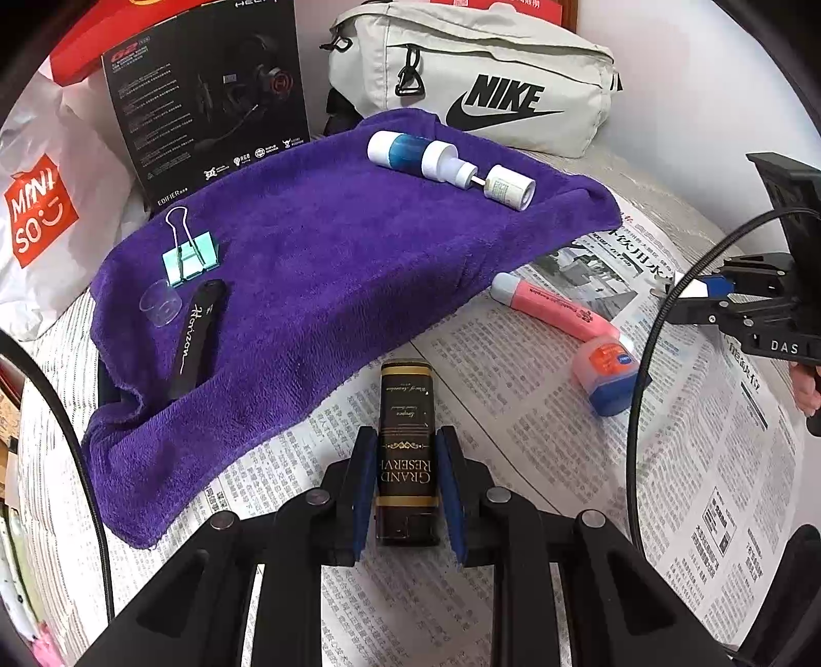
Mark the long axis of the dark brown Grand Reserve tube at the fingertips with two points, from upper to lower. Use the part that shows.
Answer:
(405,359) and (407,546)
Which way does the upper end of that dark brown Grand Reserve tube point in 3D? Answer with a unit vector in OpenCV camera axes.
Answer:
x=-0.02, y=-0.81, z=0.59
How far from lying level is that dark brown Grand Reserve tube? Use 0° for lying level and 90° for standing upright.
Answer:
2°.
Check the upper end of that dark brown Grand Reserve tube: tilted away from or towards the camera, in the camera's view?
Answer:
Away.
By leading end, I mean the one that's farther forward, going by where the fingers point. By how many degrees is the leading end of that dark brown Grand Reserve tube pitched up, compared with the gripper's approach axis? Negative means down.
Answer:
43
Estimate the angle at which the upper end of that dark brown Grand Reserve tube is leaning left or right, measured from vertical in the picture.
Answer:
1° left.
